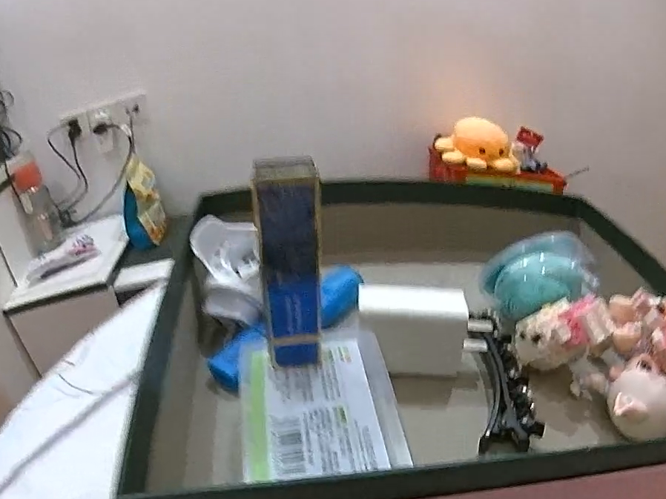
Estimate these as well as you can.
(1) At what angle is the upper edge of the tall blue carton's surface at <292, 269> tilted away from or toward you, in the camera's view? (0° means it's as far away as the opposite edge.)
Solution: 30° toward me
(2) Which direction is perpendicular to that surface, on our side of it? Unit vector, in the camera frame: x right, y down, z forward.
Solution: [0.13, 0.46, -0.88]
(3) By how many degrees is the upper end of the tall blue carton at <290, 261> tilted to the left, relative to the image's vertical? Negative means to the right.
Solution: 3
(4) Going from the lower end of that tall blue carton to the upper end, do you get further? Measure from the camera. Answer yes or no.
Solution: No
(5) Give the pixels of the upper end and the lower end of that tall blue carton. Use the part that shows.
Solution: <285, 158> and <297, 365>
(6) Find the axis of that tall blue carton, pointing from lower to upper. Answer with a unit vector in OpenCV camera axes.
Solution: [0.00, -0.88, -0.47]
